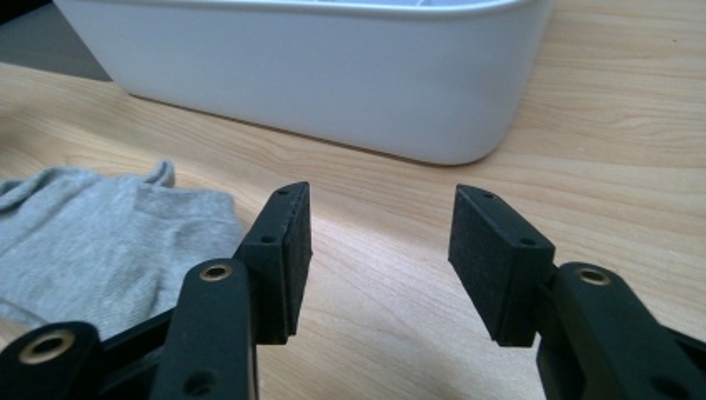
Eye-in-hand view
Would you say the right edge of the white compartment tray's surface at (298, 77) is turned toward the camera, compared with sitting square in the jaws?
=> Yes
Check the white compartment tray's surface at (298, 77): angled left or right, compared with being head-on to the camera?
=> Left
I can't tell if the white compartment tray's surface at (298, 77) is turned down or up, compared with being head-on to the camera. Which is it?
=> Down
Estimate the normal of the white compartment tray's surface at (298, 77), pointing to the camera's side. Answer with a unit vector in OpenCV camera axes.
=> x=-0.45, y=0.75, z=-0.48
